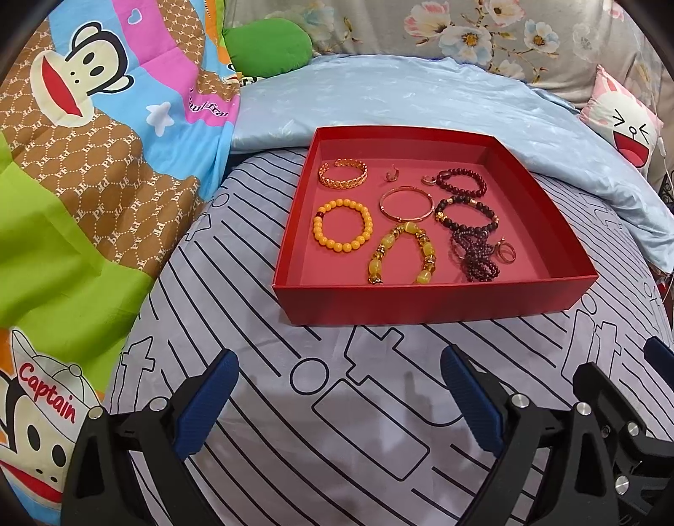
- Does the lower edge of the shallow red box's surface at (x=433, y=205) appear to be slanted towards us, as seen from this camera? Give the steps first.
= Normal (right, down, forward): (-0.08, -0.63, -0.77)
Result: Yes
